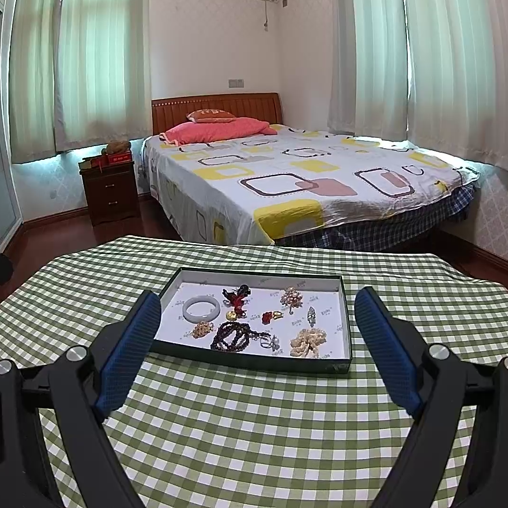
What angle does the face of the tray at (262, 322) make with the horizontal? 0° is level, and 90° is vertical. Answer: 1°.
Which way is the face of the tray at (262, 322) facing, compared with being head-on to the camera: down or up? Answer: Up.
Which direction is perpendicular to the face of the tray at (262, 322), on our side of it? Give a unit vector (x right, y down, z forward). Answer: x=-0.04, y=-0.86, z=-0.50
